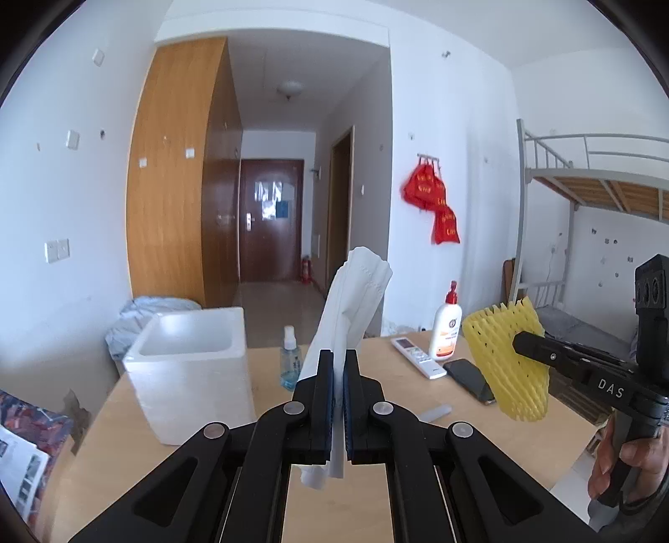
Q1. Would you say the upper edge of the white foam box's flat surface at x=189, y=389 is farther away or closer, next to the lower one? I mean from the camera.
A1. Closer

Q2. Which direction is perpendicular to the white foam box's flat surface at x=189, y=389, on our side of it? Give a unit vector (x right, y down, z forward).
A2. [0.33, 0.21, -0.92]

